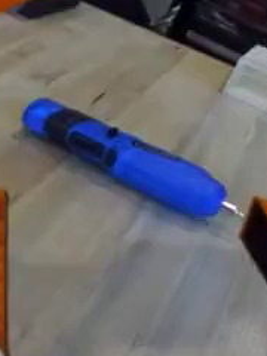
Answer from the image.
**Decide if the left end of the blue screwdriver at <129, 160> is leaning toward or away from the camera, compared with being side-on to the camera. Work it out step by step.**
Ends: left <26, 107>; right <241, 217>
Axis, right to left (right, down, forward): (-0.87, -0.47, 0.14)
Result: Away from the camera.

